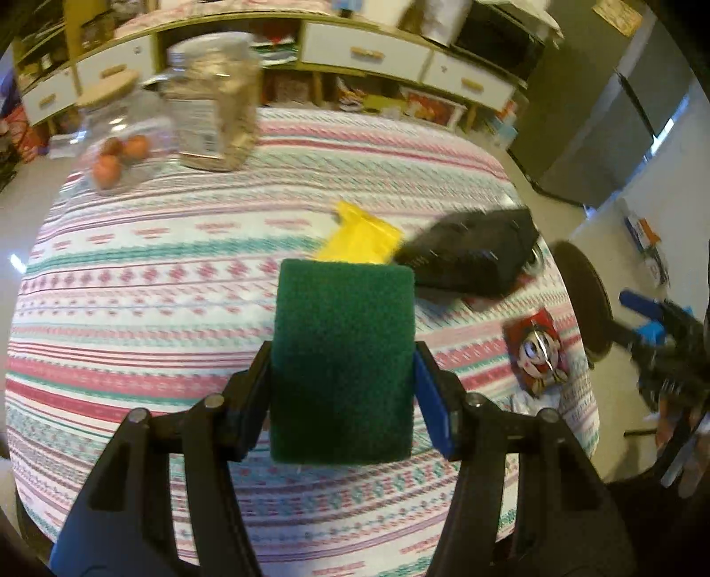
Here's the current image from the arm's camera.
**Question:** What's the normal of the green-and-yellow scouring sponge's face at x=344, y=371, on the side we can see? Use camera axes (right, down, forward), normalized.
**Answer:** (0.14, -0.27, -0.95)

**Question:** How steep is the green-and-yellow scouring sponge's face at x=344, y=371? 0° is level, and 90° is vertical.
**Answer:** 13 degrees.

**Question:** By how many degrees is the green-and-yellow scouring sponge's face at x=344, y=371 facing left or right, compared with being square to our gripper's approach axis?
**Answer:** Right by 5 degrees.

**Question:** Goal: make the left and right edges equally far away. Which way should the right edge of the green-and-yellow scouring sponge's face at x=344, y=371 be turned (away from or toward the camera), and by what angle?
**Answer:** Turn it toward the camera by 6 degrees.

